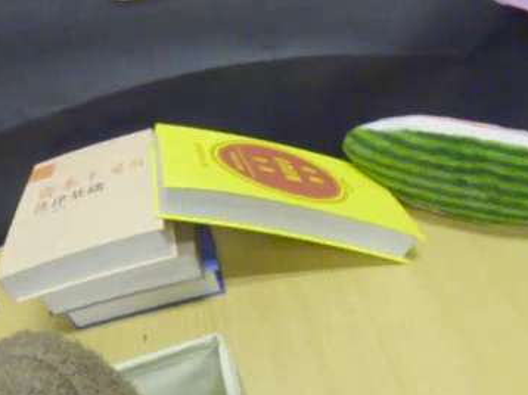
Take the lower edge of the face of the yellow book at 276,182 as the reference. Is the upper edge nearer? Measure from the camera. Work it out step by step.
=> Normal (right, down, forward): x=0.32, y=-0.84, z=-0.43
Result: No.
